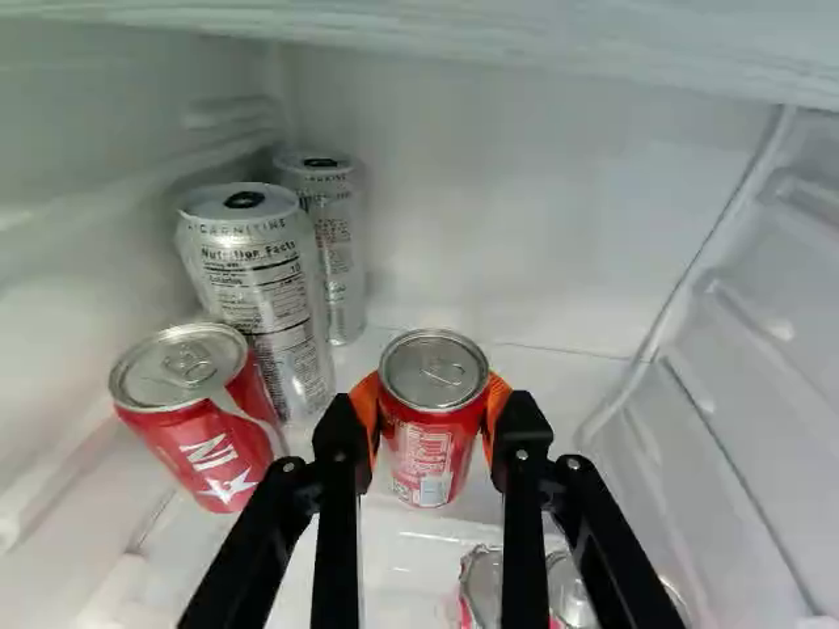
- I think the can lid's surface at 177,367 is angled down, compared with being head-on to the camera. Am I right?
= No
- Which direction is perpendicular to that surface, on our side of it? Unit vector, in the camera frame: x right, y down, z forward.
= [0.11, -0.73, -0.67]
